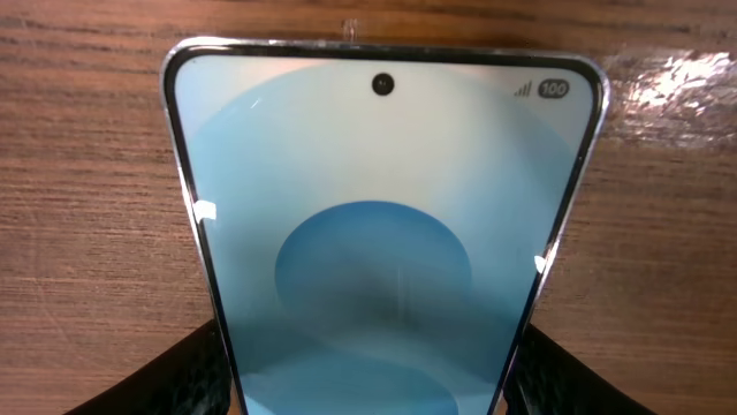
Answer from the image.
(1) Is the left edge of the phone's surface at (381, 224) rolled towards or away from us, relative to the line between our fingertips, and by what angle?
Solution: 0 deg
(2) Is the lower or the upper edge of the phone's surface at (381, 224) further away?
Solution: The lower edge
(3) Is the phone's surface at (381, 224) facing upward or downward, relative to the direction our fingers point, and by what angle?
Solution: Downward by 3 deg
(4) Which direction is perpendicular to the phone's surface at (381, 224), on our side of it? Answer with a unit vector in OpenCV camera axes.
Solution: (-0.01, 0.49, -0.87)
